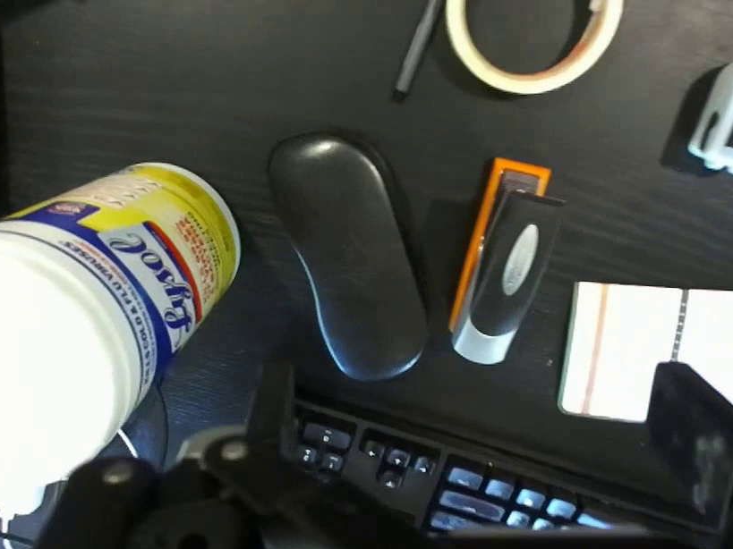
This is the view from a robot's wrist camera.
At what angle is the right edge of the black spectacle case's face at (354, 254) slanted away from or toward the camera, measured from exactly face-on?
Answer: 4 degrees toward
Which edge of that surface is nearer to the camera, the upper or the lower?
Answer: upper
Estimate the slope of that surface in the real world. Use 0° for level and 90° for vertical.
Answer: 1 degree
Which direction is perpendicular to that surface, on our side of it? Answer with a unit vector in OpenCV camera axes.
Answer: [-0.05, 0.29, -0.96]
